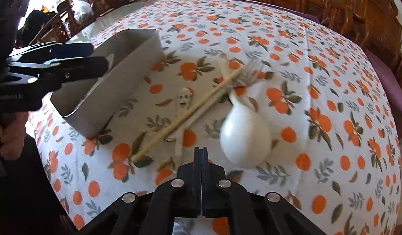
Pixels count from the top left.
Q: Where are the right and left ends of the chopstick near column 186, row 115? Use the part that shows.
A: column 242, row 68 and column 131, row 162
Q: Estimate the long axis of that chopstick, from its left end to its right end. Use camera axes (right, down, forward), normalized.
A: x=0.71, y=-0.62, z=0.34
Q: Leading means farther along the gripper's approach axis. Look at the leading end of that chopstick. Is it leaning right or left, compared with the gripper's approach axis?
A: right
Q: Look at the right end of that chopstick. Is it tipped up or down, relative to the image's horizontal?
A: up
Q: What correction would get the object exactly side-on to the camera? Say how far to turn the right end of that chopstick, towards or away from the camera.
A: turn it 20 degrees towards the camera
